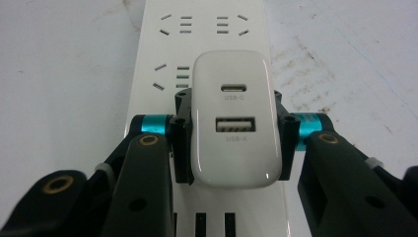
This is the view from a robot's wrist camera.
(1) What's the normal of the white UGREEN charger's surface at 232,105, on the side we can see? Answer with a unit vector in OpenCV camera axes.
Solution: (-0.01, -0.31, -0.95)
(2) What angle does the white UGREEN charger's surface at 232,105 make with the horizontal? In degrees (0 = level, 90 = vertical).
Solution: 3 deg
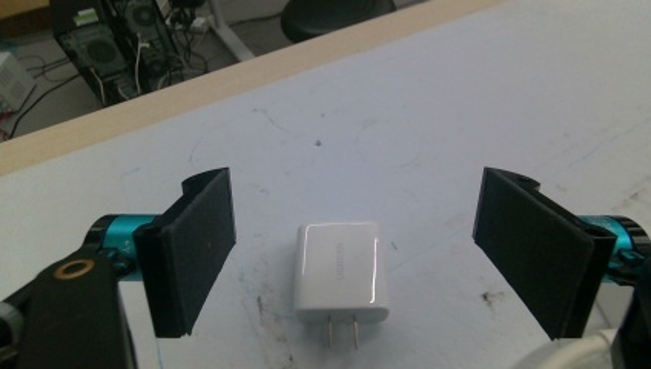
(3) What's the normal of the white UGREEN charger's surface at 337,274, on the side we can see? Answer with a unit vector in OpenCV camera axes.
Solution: (-0.06, -0.64, -0.76)
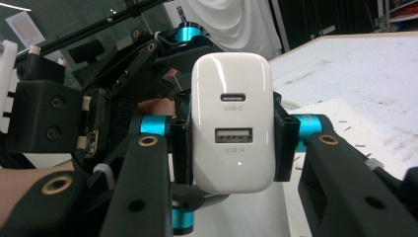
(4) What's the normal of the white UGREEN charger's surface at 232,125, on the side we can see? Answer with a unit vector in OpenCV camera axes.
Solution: (-0.01, -0.13, -0.99)
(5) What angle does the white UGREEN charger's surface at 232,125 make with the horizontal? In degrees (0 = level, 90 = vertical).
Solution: 60 deg
